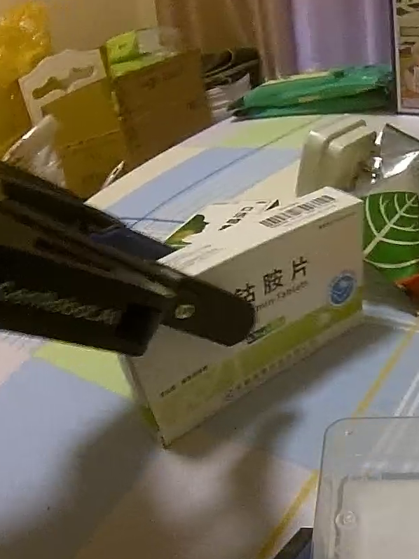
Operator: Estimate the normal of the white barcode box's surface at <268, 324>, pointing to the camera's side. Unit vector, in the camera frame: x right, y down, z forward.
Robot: x=0.46, y=0.33, z=-0.82
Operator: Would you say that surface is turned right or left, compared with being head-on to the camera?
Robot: right
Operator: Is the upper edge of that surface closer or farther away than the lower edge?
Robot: closer
